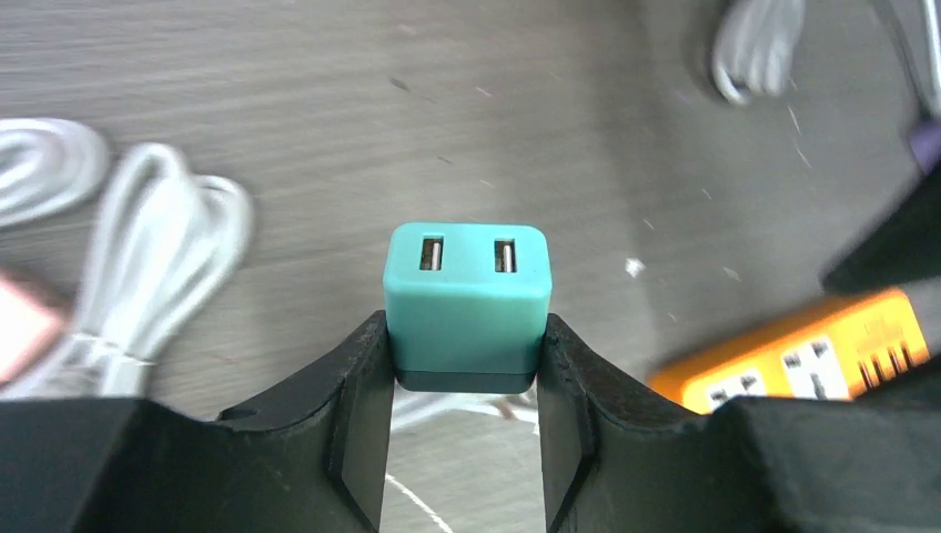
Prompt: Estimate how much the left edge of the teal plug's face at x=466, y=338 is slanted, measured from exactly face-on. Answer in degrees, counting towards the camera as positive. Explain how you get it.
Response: Normal (right, down, forward): (-0.02, 0.58, -0.81)
Result: -2

